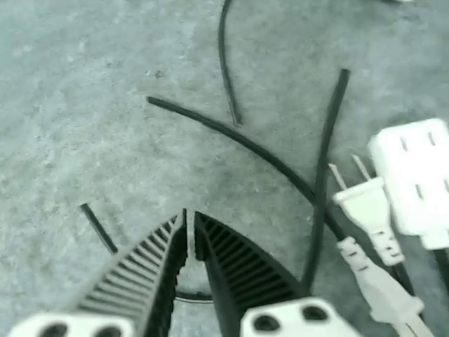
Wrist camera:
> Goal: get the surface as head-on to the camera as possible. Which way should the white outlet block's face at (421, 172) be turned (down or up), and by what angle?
Turn it down by 7°.
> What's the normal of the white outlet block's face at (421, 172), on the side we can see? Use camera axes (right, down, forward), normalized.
x=-0.24, y=-0.12, z=-0.96
